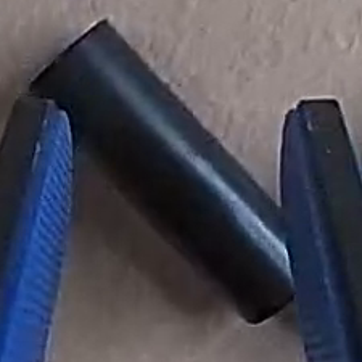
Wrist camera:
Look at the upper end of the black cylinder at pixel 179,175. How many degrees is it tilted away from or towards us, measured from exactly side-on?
6 deg towards us.
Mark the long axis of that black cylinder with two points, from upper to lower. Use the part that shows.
69,44 and 292,303
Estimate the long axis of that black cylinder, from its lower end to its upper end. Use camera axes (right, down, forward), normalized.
x=-0.64, y=-0.76, z=-0.11
